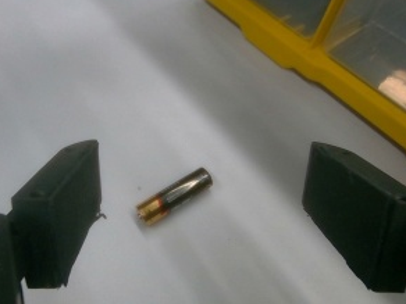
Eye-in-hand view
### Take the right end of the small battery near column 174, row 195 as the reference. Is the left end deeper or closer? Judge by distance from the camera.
closer

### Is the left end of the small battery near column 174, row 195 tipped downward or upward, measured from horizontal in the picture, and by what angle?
down by 32°

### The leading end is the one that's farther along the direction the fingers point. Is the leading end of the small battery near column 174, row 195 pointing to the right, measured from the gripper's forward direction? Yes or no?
yes

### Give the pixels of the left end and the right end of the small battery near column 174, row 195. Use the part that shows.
column 139, row 217 and column 209, row 174

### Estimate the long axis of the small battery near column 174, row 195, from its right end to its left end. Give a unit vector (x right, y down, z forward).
(-0.80, 0.47, -0.38)

